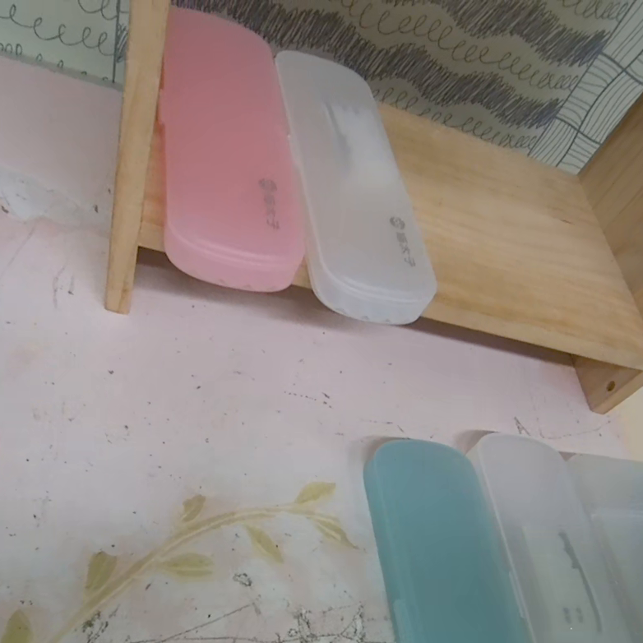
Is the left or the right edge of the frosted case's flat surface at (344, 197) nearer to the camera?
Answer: the left edge
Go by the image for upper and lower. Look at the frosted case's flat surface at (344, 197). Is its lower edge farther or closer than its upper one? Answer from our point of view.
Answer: closer
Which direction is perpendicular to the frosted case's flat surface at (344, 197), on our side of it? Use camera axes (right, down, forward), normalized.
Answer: [0.32, -0.67, -0.67]
